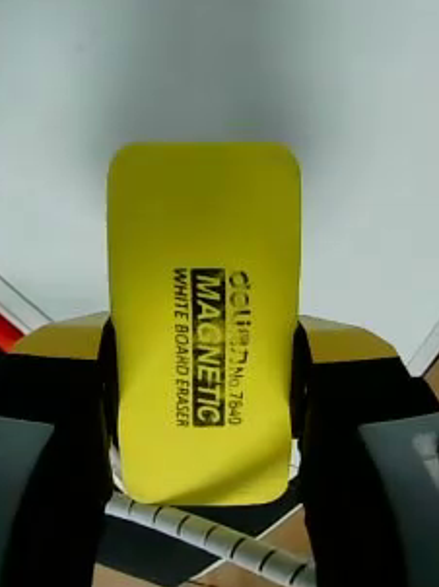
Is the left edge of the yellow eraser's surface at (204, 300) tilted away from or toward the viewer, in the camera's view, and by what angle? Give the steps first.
Normal (right, down, forward): x=0.14, y=0.10, z=-0.99
Result: 6° toward.
